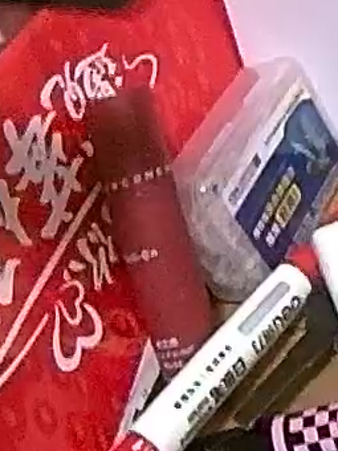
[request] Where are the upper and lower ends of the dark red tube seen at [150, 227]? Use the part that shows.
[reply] [120, 83] and [190, 369]
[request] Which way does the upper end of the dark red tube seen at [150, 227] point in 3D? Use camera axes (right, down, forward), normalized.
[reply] [-0.26, -0.97, -0.04]
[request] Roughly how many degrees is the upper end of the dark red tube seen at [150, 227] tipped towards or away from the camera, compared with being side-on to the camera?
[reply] 2 degrees towards the camera
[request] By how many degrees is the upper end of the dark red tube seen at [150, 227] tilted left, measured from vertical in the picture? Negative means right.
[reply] 14
